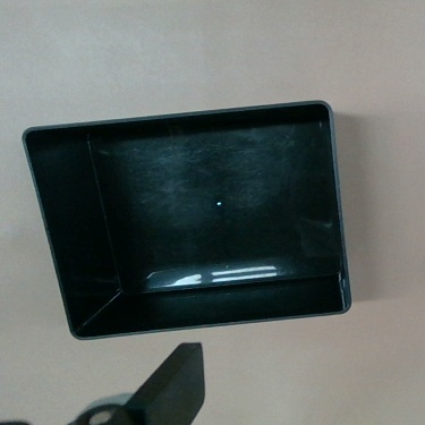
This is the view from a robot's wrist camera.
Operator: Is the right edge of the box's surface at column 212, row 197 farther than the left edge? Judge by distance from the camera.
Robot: no
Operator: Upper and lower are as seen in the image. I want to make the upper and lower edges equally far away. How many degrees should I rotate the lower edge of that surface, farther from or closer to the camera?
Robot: turn it closer to the camera by 12°
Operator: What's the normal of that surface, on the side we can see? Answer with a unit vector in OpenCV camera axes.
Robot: [-0.29, 0.23, -0.93]
